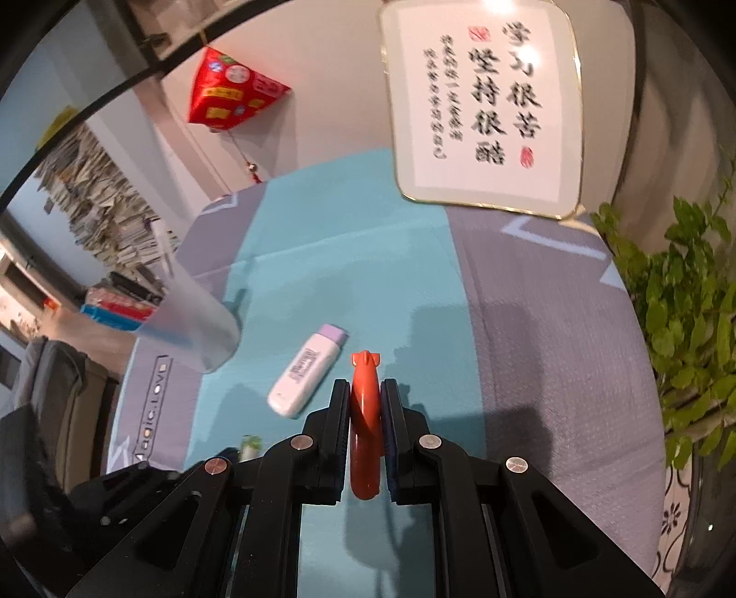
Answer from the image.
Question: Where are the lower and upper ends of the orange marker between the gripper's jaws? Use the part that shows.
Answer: (366, 499) and (364, 350)

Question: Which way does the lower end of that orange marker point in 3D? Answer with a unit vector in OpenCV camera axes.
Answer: x=0.02, y=0.93, z=-0.37

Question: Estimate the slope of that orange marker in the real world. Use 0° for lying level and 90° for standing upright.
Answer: 12 degrees

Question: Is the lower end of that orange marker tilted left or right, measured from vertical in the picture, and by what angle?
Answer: right by 1 degree

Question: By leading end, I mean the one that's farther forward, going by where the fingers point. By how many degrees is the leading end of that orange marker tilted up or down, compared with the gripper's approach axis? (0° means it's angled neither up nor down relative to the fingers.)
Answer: up by 56 degrees

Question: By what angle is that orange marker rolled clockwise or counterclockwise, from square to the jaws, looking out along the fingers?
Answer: counterclockwise by 1 degree

